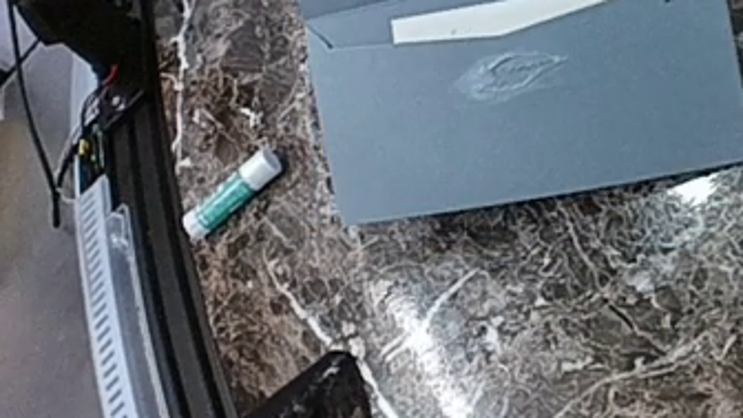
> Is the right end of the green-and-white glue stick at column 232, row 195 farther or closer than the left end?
Closer.
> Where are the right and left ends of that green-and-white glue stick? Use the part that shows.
column 276, row 157 and column 189, row 234
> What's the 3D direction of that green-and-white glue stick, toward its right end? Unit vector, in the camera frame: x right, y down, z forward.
[0.74, -0.61, -0.29]
